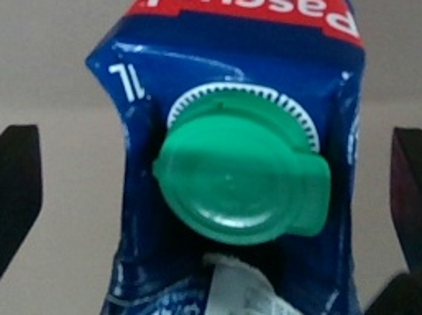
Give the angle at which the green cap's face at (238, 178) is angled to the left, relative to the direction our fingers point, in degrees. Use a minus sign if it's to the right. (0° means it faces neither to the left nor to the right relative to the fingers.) 4
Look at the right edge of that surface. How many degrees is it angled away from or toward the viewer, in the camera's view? 6 deg toward
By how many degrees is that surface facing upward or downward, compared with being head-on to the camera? 30 deg down
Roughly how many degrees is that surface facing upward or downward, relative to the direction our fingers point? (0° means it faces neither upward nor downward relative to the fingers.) 3 deg down
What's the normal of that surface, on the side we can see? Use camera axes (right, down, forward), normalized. x=-0.13, y=0.47, z=-0.87
